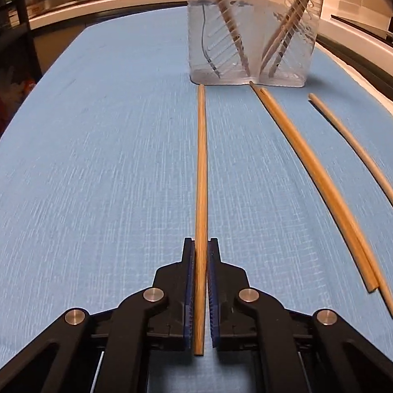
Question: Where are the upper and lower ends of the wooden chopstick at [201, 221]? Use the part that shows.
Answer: [202, 85] and [199, 355]

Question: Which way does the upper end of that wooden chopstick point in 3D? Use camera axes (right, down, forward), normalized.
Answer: (0.02, -0.75, 0.66)

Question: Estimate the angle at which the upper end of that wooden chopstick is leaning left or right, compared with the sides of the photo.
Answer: 1° right

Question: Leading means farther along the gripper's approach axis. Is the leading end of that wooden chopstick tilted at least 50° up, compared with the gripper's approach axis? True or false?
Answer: false

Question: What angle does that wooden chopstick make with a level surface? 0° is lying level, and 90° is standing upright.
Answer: 2°

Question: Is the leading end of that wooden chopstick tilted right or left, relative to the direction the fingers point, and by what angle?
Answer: 1° right

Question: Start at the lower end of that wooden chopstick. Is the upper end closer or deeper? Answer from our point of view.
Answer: deeper

